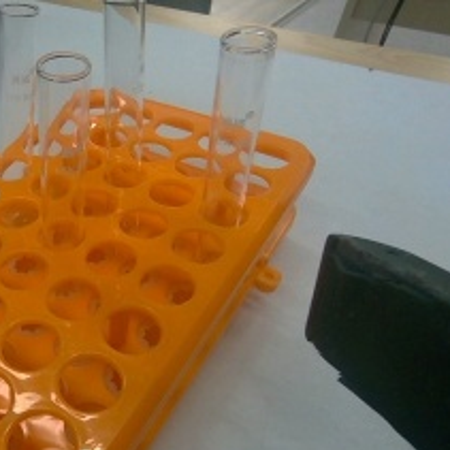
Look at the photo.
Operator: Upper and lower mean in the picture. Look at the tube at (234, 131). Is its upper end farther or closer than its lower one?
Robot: closer
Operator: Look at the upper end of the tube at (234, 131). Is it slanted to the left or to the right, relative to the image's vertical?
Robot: right
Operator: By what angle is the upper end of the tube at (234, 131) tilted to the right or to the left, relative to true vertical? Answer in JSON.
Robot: {"direction": "left", "degrees": 4}
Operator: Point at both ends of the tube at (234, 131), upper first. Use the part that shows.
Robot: (250, 26) and (220, 225)
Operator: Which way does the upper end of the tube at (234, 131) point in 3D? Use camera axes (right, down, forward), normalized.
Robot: [0.10, -0.69, -0.71]
